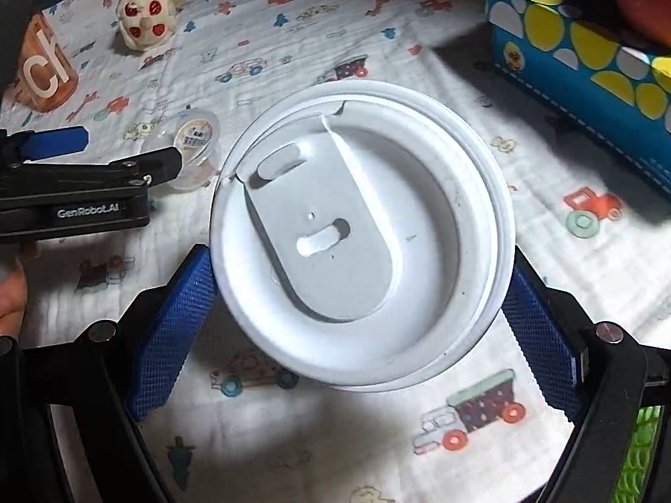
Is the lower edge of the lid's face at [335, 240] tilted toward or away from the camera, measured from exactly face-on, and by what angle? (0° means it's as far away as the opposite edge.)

3° away

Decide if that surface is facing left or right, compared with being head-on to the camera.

Left

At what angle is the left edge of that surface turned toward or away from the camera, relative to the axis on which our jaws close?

13° away

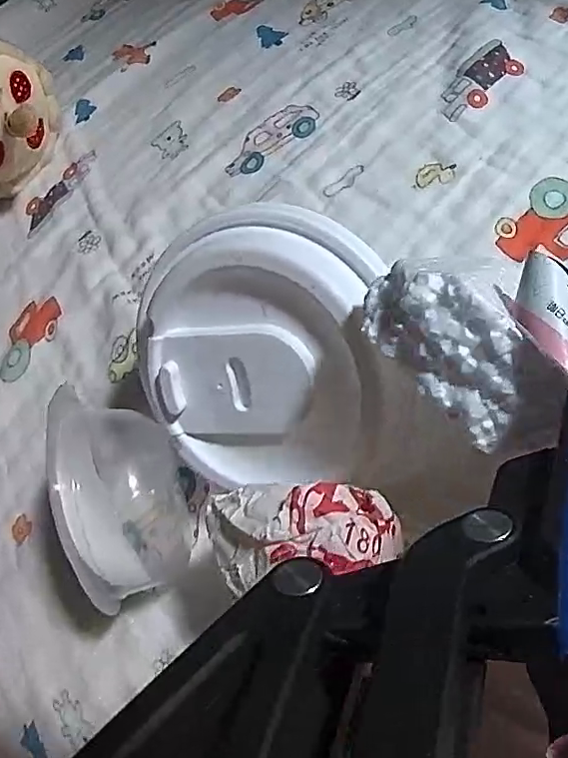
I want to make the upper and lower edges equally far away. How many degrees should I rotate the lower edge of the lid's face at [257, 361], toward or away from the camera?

Turn it 14° toward the camera

